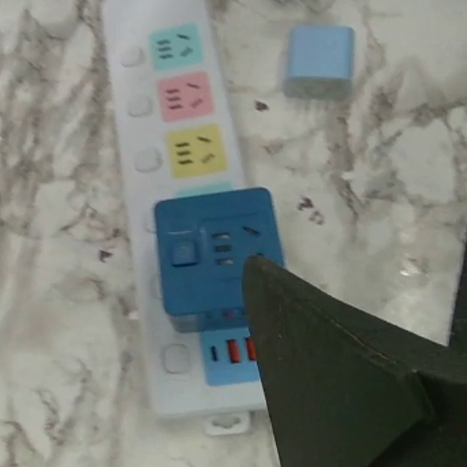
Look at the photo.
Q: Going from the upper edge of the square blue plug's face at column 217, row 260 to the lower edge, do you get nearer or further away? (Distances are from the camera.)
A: Nearer
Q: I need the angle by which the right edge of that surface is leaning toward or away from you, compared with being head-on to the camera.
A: 0 deg
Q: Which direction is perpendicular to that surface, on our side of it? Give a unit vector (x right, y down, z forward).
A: x=0.02, y=-0.30, z=-0.95
